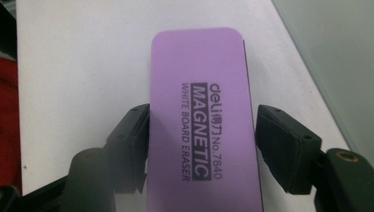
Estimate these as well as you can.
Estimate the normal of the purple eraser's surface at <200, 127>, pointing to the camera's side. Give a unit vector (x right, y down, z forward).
x=-0.08, y=-0.24, z=-0.97

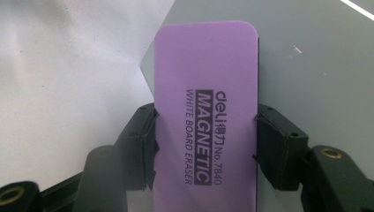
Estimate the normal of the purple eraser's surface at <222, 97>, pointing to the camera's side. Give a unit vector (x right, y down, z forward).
x=-0.16, y=-0.09, z=-0.98

